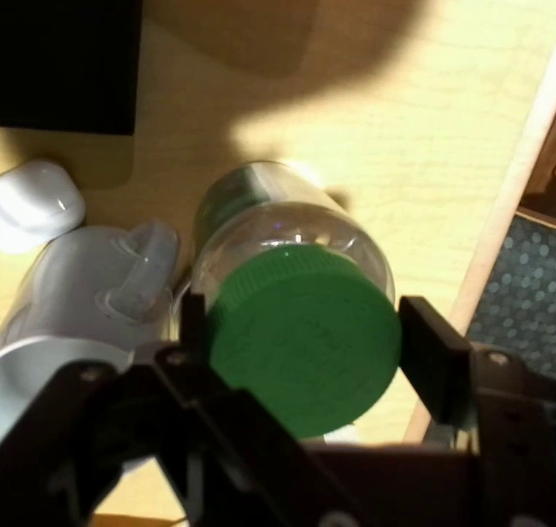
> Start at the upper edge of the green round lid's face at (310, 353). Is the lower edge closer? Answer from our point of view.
nope
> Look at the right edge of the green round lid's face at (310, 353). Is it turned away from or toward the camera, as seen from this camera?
away
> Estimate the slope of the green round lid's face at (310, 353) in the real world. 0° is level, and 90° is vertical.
11°
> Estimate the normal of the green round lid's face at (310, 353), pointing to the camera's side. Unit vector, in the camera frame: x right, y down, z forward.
x=0.18, y=0.30, z=-0.94
